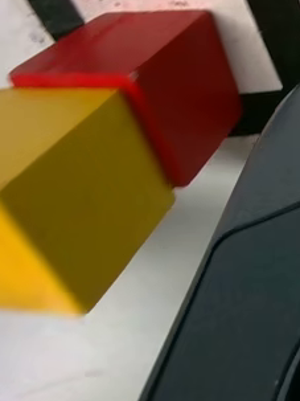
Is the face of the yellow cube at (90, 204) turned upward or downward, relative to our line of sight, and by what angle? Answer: Downward by 9°.
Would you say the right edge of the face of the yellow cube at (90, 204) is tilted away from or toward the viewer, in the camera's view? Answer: Away from the viewer.
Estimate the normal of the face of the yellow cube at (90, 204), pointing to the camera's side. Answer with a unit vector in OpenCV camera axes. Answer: [0.76, 0.10, -0.65]
